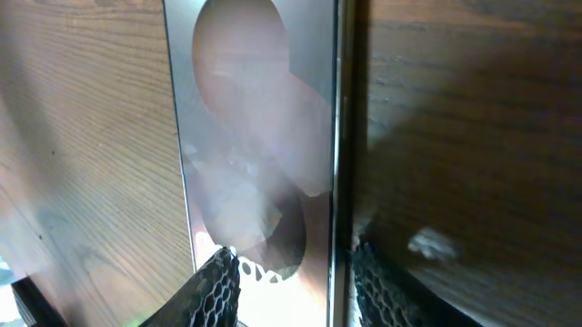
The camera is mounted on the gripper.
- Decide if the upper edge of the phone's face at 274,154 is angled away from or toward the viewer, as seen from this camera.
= toward
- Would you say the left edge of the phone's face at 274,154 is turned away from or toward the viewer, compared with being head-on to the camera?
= away
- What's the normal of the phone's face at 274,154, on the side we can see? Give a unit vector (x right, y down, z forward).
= [-0.56, 0.25, -0.79]
